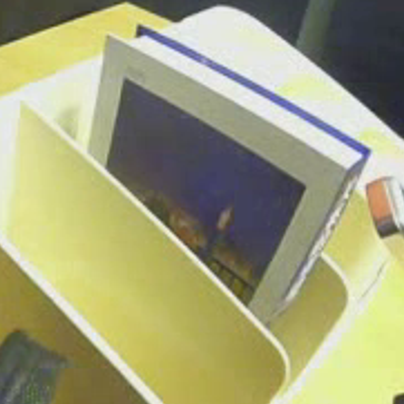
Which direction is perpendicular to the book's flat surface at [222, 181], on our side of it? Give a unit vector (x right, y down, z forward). [-0.56, 0.38, -0.74]
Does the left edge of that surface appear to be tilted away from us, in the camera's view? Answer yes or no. Yes.
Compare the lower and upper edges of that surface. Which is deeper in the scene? The lower edge.
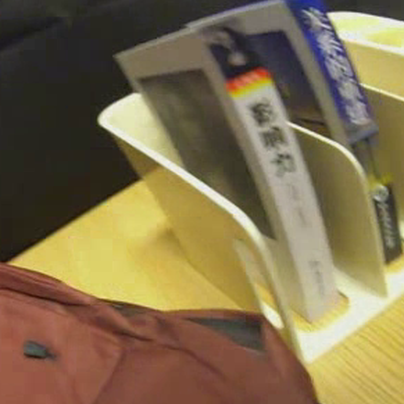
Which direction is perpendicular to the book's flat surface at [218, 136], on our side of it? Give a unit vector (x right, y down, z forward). [-0.84, 0.46, -0.27]
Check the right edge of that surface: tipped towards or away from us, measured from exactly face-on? Towards us.
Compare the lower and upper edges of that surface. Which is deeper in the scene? The lower edge.
